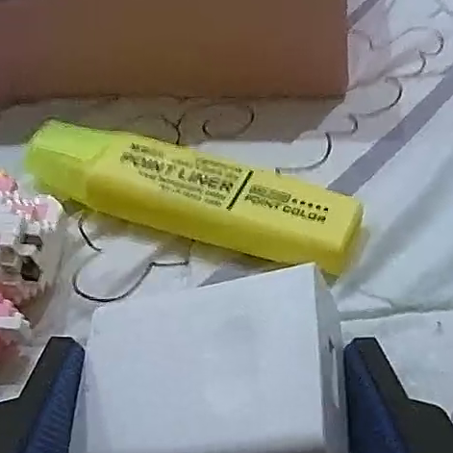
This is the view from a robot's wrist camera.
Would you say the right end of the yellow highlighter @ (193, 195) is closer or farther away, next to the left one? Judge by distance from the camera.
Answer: closer
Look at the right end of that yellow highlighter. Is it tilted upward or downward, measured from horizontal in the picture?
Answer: down
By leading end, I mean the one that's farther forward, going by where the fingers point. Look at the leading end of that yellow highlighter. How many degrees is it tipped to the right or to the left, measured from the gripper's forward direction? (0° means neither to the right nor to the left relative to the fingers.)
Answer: 63° left
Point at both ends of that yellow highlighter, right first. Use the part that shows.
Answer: (359, 245) and (26, 146)
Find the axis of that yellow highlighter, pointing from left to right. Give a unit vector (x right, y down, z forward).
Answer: (0.89, 0.28, -0.35)
